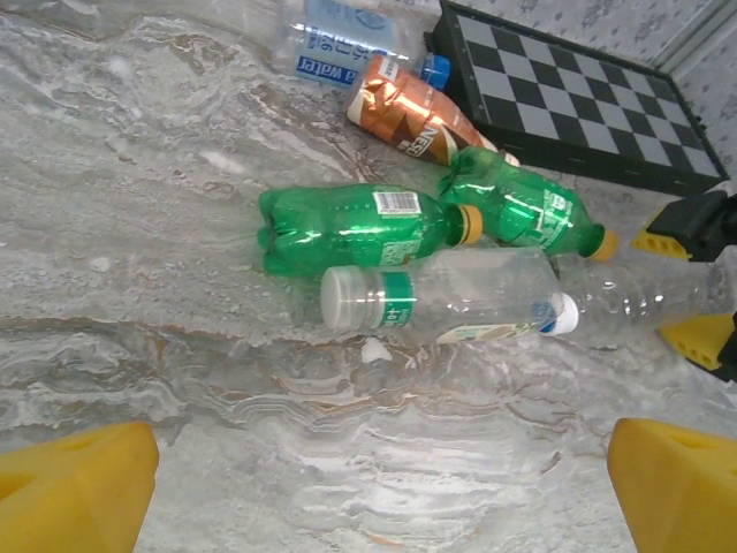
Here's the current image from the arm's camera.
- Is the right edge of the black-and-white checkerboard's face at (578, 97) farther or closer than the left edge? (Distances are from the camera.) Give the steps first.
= Normal (right, down, forward): x=0.33, y=-0.46, z=-0.82
Result: Farther.
